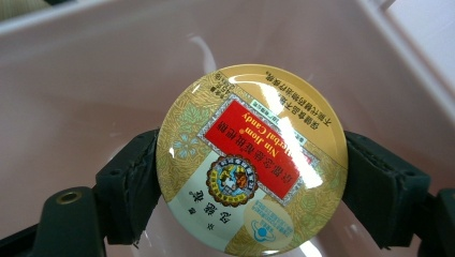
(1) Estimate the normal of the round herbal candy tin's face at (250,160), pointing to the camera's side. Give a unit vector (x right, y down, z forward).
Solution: x=0.02, y=-0.09, z=-1.00
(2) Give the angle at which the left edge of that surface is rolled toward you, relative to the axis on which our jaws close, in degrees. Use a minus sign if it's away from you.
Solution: 1
